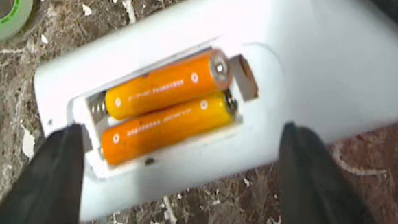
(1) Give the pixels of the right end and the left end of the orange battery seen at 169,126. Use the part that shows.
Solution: 234,104 and 101,150
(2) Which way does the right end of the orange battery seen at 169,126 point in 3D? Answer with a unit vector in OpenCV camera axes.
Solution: (0.90, -0.28, -0.35)
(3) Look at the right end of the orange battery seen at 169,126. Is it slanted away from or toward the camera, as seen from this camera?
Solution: toward
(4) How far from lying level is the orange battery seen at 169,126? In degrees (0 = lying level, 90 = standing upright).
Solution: 39°
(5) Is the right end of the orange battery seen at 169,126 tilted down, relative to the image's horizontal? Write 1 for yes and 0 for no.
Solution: 0
